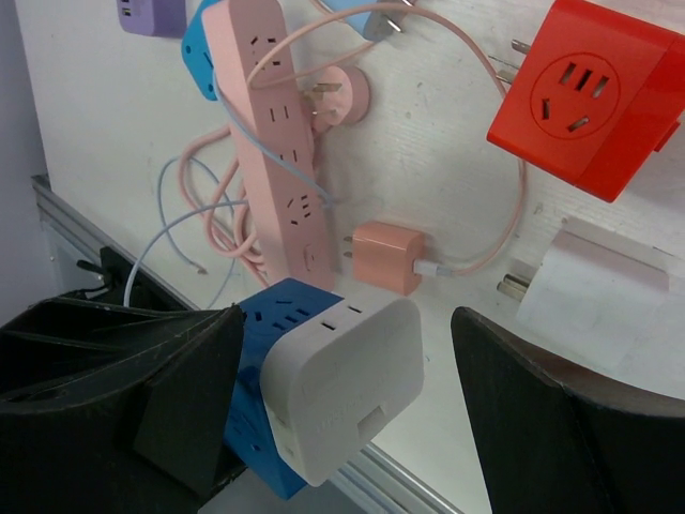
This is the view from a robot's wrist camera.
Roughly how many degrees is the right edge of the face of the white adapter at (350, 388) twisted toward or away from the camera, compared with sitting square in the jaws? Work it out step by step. Normal (right, down, forward): x=0.67, y=0.19, z=-0.72
Line between the fingertips: x=1.00, y=0.00, z=-0.02
Result: 43° away
